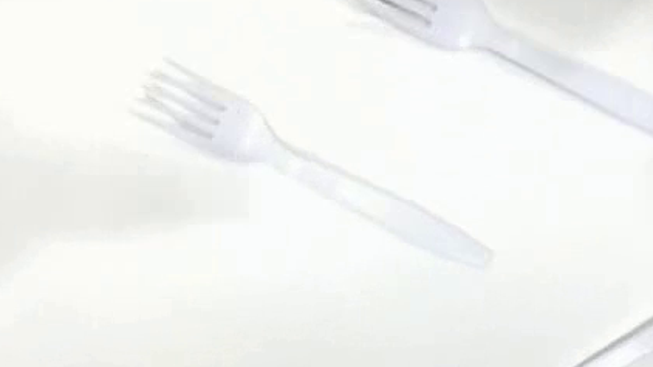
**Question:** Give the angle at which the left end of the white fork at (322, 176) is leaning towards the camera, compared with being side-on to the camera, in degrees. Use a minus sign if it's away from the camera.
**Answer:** 6

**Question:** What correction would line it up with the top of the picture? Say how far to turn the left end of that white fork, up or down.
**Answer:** turn it down by 27 deg

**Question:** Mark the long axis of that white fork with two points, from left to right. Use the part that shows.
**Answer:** (144, 85) and (489, 262)

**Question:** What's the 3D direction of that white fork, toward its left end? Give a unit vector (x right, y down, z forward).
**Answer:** (-0.89, -0.44, -0.11)

